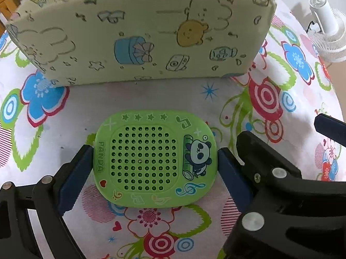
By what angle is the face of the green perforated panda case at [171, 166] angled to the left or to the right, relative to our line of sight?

right by 5 deg

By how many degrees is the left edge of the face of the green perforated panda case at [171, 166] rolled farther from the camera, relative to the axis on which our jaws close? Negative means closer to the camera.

1

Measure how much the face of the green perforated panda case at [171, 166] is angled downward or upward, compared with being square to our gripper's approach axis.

up by 38 deg

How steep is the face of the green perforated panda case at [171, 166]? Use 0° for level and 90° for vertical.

1 deg

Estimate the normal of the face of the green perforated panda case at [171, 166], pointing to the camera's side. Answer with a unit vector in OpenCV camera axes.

[0.10, -0.24, -0.97]

